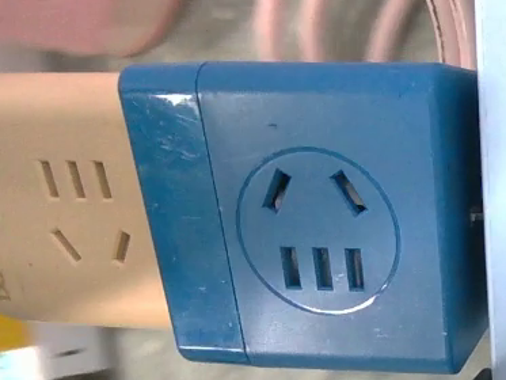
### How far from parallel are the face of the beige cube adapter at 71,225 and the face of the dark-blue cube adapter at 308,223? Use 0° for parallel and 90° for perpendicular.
3 deg

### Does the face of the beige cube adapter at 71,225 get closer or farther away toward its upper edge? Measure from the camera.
closer

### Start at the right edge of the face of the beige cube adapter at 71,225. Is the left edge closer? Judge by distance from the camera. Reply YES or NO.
NO

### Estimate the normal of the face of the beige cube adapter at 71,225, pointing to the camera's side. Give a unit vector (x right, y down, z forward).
x=-0.59, y=0.13, z=-0.80

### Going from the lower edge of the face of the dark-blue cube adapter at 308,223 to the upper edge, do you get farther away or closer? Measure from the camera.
closer

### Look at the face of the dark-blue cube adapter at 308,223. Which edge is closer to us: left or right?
right

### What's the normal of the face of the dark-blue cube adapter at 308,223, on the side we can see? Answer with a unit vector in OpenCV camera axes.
x=-0.55, y=0.14, z=-0.83

